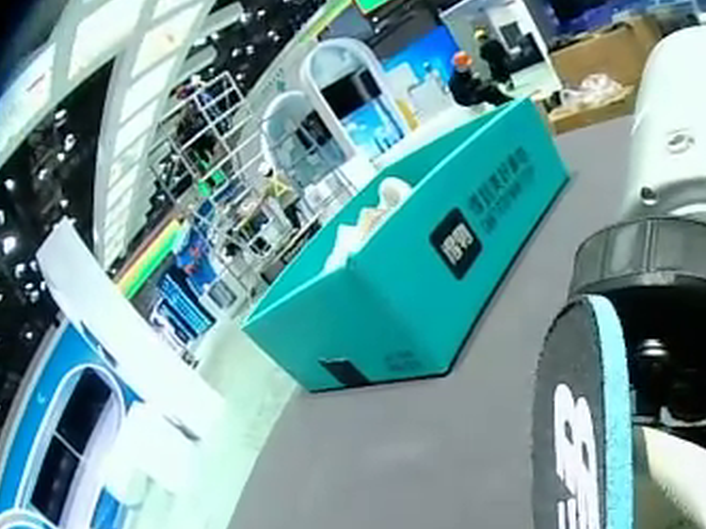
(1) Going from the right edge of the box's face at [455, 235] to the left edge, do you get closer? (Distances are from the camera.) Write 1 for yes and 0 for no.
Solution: 1
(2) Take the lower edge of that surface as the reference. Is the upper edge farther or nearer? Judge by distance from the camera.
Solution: farther
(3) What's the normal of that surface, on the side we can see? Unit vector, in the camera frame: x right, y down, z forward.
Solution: (0.51, -0.22, -0.83)
